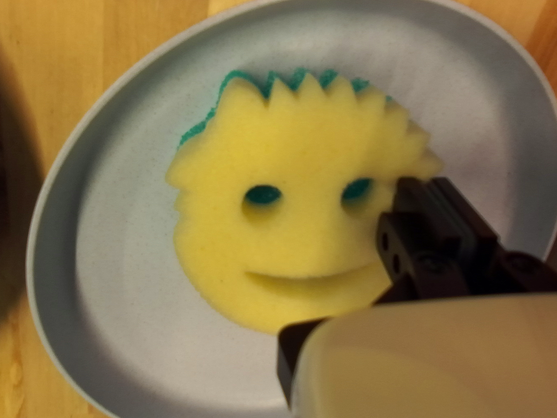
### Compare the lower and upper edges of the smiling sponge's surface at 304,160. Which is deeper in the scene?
the lower edge

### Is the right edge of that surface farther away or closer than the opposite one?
farther away

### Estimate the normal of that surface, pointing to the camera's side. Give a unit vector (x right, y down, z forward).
x=0.17, y=0.42, z=-0.89

